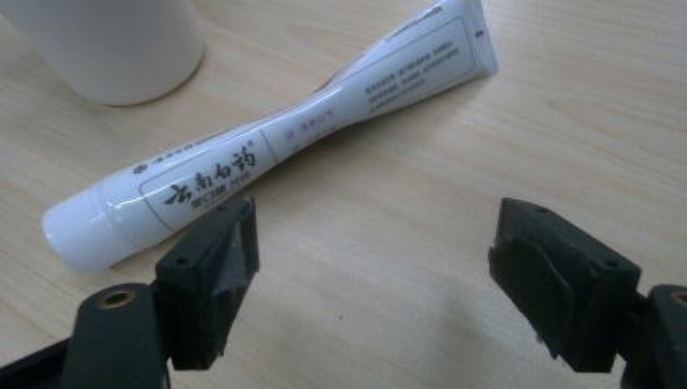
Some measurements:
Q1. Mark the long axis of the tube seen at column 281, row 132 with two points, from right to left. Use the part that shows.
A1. column 487, row 22 and column 57, row 253

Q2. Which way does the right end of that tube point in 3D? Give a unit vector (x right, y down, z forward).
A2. [0.82, -0.51, 0.25]

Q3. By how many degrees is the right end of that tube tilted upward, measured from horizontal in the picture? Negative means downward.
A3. 28

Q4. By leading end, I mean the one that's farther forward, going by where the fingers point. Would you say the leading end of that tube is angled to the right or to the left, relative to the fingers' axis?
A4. right

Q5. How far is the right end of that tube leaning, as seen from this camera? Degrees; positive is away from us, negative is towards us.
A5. 16

